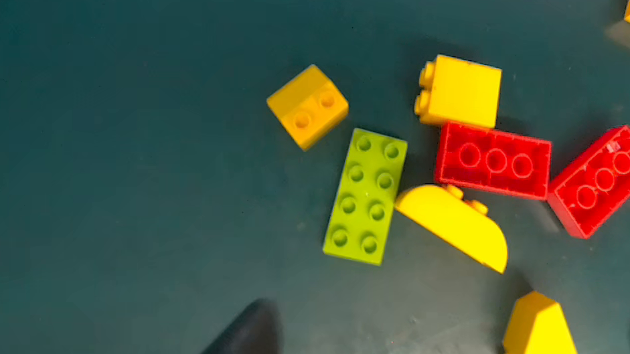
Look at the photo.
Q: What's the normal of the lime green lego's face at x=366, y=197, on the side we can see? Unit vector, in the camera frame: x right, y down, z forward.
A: [-0.09, -0.02, -1.00]
